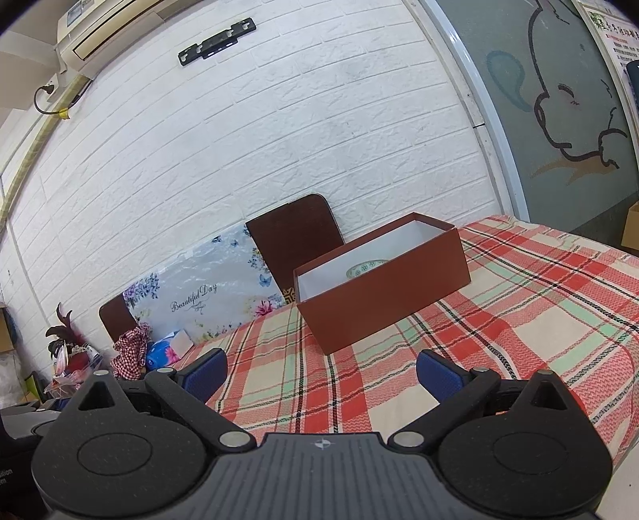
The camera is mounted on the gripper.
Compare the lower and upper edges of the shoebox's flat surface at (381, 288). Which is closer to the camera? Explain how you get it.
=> Normal (right, down, forward): (0.09, 0.28, -0.95)
Result: upper
